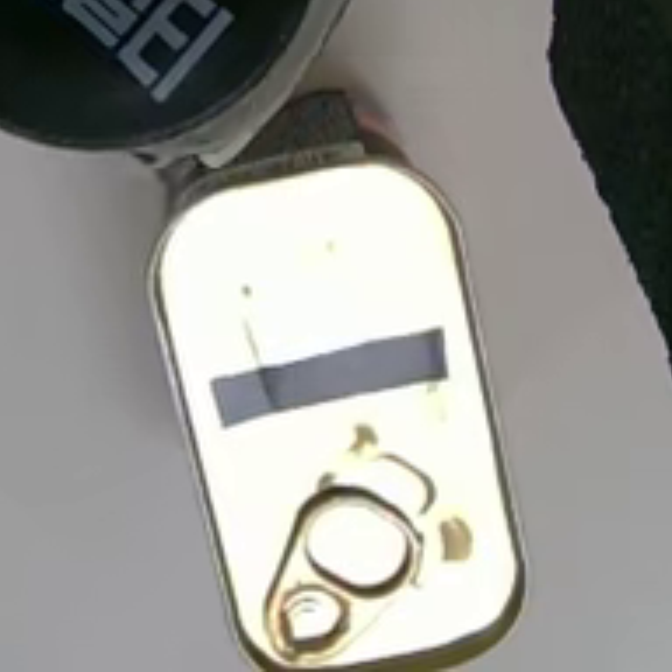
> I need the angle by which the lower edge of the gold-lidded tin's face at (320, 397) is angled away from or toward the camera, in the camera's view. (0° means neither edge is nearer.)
30 deg away from the camera.
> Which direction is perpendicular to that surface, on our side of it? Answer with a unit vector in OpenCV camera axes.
x=0.10, y=0.47, z=-0.88
